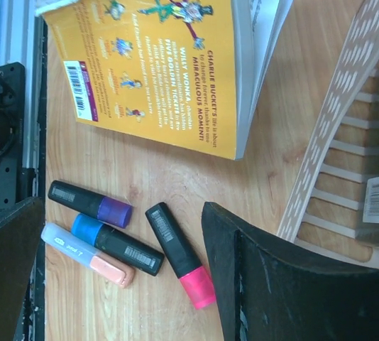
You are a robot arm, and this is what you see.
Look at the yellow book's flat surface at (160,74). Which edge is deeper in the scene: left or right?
Left.
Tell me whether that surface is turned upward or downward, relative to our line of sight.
Down.
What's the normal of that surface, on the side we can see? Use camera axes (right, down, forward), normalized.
(-0.57, 0.49, -0.66)
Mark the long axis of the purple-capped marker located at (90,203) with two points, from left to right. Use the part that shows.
(49,187) and (130,219)
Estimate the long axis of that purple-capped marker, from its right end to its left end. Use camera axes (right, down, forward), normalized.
(-0.93, -0.27, 0.24)
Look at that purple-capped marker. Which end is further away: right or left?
Left.
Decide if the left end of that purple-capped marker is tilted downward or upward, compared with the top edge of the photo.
Up.
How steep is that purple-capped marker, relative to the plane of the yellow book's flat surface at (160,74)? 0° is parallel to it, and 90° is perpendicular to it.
14°.
